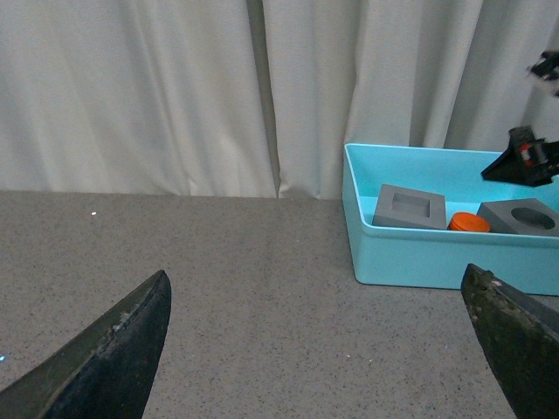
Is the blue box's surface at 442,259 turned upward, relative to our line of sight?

no

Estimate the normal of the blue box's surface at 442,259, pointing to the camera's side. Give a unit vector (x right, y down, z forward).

[-0.07, 0.64, -0.77]

